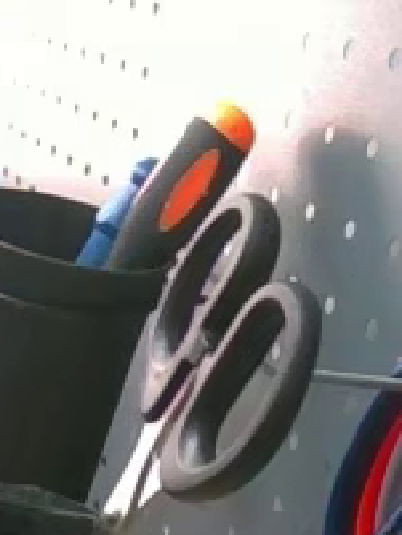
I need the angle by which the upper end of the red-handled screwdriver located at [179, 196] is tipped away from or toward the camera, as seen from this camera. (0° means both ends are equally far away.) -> toward the camera by 2°
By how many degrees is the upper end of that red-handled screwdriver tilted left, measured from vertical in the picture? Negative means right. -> -38
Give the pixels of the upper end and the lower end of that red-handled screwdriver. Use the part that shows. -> [243, 113] and [117, 275]
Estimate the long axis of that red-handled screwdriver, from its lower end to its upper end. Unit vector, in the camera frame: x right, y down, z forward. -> x=0.64, y=-0.76, z=-0.06
